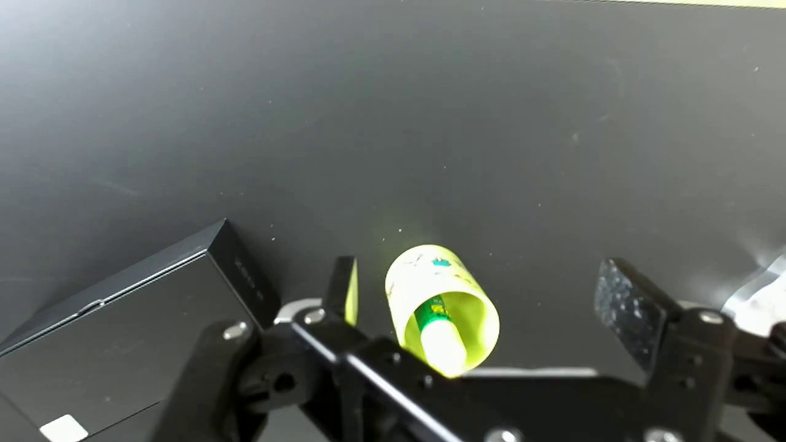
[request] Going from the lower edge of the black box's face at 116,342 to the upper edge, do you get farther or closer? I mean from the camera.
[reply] closer
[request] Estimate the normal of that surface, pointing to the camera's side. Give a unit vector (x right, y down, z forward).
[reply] [0.15, 0.32, -0.94]
